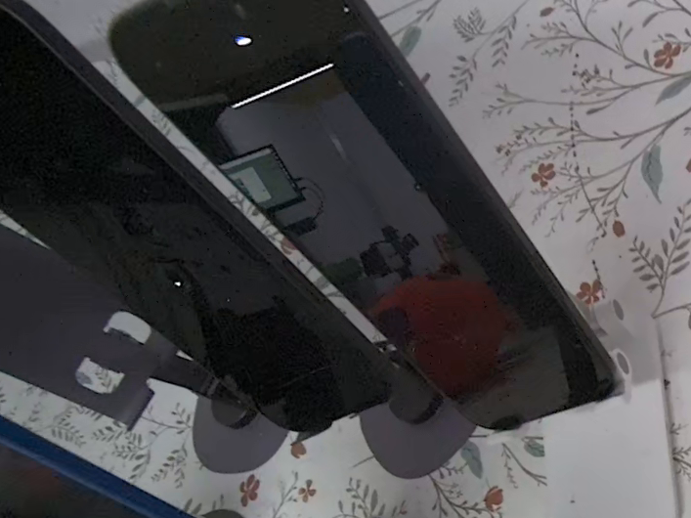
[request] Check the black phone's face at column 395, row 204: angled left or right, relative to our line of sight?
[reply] Left.
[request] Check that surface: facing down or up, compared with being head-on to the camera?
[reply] Down.
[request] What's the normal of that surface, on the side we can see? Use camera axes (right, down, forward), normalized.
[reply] [-0.34, 0.58, -0.74]
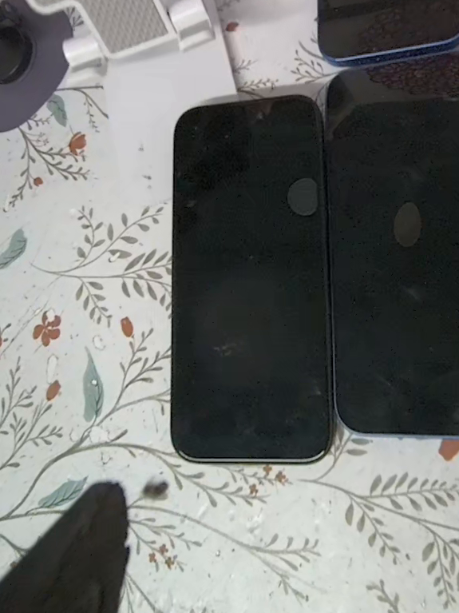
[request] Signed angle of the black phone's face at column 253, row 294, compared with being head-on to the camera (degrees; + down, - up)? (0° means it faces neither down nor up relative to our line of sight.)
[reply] -5
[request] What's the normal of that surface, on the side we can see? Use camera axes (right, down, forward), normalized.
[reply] [-0.43, -0.07, -0.90]
